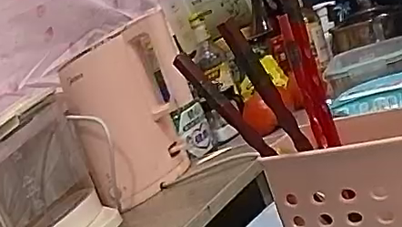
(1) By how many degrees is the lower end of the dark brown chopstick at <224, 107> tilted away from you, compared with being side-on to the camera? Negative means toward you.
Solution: 7
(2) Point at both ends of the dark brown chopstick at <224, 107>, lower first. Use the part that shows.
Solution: <272, 158> and <177, 56>
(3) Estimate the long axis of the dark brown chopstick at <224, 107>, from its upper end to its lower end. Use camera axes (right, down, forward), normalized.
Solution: [0.71, 0.70, 0.10]
